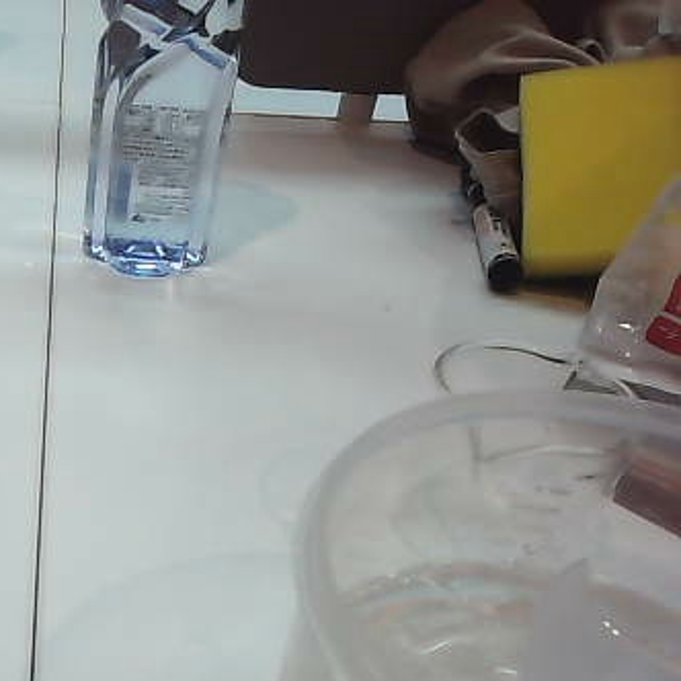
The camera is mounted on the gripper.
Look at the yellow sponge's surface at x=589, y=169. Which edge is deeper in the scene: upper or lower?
The upper edge
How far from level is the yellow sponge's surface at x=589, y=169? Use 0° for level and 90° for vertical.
48°
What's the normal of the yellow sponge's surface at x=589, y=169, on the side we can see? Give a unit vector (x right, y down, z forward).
(-0.19, -0.32, -0.93)
